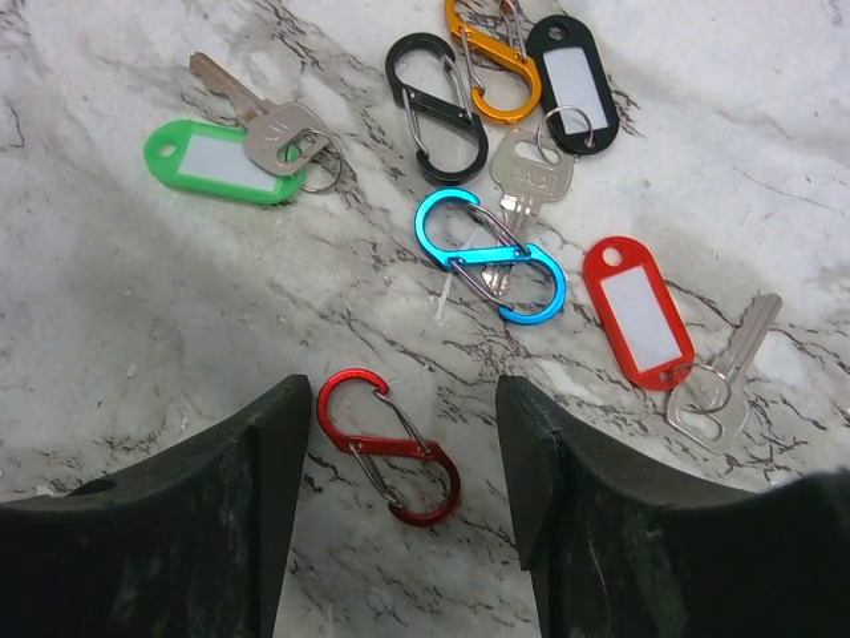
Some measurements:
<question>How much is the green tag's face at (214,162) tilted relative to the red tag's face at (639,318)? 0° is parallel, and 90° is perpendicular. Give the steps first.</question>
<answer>Normal (right, down, forward): (0.03, -0.21, -0.98)
Other normal: (-0.02, -0.14, -0.99)
Result: 5°</answer>
